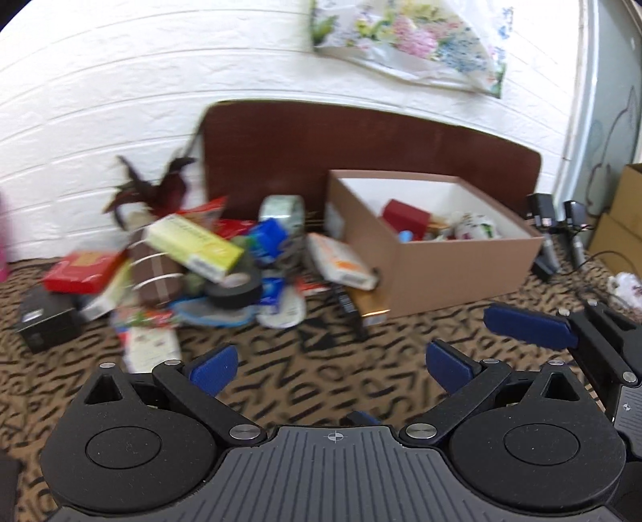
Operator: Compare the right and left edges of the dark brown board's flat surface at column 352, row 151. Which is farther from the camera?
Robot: right
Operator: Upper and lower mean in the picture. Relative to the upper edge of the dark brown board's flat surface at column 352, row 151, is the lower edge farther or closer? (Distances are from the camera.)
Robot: farther
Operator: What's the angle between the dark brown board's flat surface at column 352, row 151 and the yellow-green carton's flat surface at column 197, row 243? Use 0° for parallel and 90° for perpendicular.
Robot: 84°
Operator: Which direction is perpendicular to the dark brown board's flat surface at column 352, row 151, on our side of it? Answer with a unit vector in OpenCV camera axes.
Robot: [0.27, 0.48, -0.83]
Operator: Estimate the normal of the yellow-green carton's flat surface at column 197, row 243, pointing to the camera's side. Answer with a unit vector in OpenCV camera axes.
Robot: [0.46, -0.77, -0.43]
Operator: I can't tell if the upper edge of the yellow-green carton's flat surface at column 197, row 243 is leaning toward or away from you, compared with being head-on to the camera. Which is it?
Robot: away
